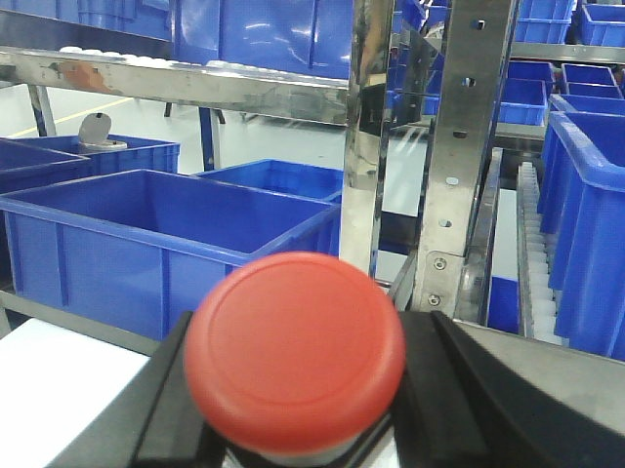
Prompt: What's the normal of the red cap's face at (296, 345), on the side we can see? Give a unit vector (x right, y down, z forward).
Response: [0.04, -0.72, -0.69]

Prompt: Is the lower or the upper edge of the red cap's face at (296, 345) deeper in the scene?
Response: Upper.

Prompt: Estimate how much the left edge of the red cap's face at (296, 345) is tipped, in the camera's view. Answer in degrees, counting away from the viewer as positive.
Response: -1

